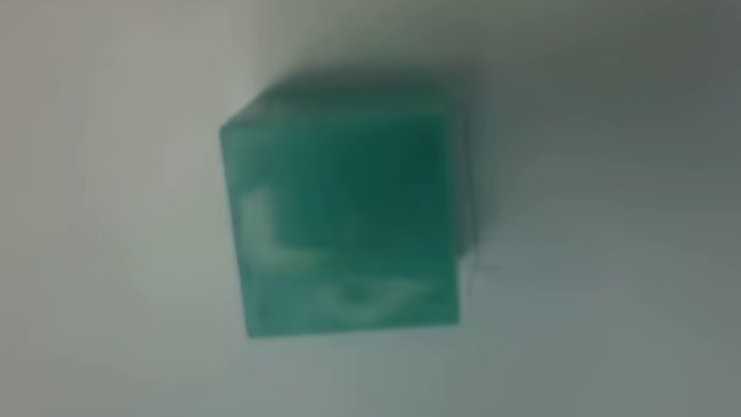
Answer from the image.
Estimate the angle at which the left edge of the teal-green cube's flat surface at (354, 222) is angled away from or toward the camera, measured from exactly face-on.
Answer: 2° away
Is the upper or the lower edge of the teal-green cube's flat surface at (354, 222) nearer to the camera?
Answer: upper
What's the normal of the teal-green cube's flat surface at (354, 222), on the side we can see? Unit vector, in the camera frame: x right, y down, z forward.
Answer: [-0.03, 0.21, -0.98]
